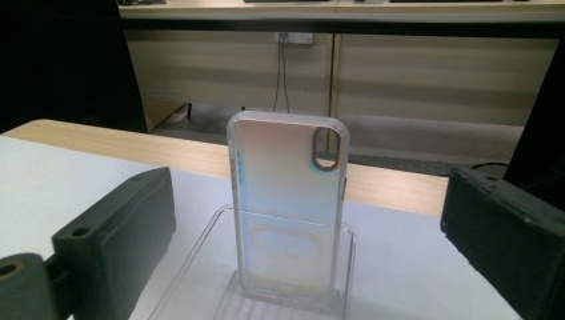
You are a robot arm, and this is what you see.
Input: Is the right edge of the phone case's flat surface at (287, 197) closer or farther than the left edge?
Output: closer
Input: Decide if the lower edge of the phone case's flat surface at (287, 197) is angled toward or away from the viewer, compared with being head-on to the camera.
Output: away from the viewer
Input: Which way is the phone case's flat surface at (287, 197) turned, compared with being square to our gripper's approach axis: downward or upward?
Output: downward
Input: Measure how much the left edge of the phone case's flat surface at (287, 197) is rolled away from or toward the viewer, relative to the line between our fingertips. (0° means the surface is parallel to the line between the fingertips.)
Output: away from the viewer by 14°
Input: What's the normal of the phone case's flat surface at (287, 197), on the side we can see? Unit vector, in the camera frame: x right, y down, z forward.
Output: [-0.23, 0.49, -0.84]
